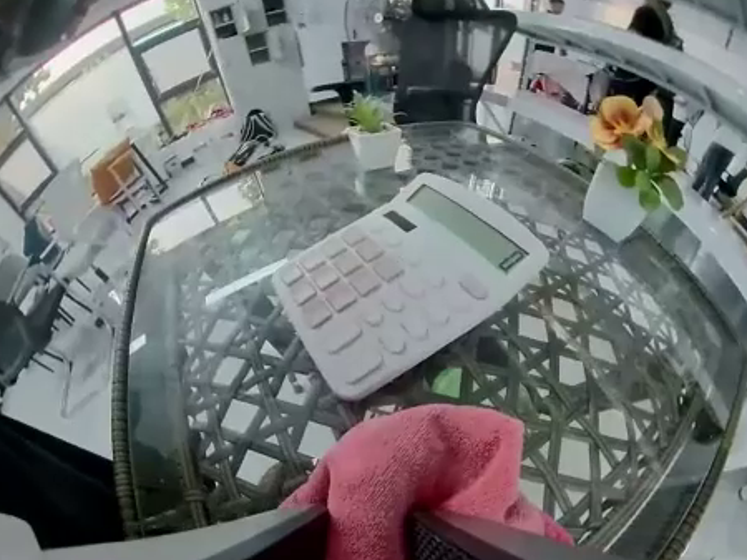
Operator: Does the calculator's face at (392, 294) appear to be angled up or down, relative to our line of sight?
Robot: up
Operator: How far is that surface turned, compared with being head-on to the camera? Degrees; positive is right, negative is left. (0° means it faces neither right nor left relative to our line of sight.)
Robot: -11
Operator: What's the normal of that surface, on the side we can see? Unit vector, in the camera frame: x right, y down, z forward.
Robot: [-0.21, -0.66, -0.72]
